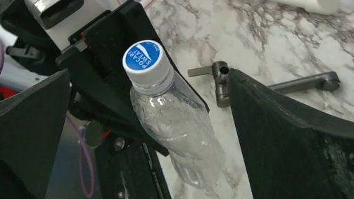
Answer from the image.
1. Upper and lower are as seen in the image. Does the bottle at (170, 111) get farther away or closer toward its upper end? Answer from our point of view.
closer
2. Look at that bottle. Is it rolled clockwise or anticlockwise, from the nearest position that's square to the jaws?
anticlockwise
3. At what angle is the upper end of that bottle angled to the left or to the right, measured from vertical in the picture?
32 degrees to the left
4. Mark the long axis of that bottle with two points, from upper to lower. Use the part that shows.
(129, 46) and (217, 185)
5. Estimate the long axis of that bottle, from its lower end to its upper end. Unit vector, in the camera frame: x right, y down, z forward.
[-0.38, -0.63, -0.67]
